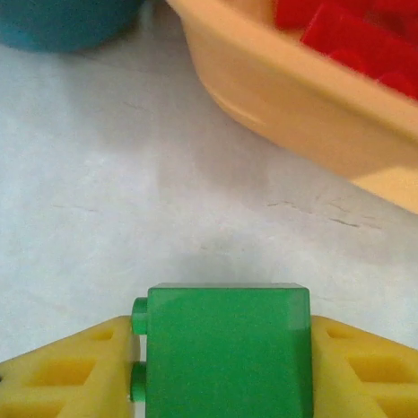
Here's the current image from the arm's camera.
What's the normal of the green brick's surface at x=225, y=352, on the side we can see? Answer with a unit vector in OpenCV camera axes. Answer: x=-0.03, y=-0.16, z=-0.99
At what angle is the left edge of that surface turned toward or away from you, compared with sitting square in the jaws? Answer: 0°.
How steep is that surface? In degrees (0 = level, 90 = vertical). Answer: 1°.
